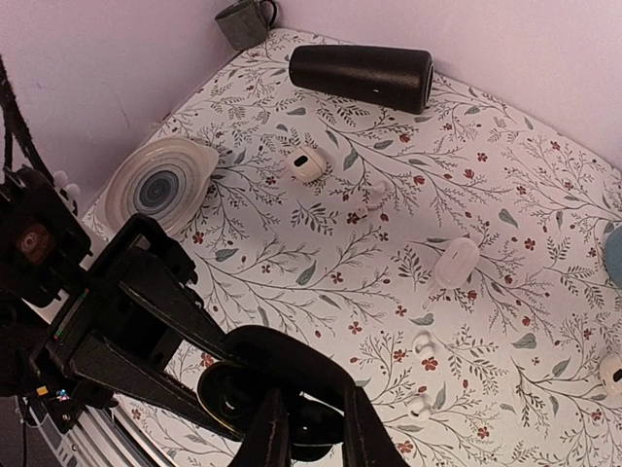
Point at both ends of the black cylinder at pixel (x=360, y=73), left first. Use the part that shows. (x=289, y=64) and (x=431, y=88)
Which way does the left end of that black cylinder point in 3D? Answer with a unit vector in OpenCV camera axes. x=-0.86, y=-0.33, z=0.38
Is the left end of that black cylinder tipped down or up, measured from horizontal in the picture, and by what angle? Up by 10 degrees
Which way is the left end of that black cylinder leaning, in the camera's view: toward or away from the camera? Away
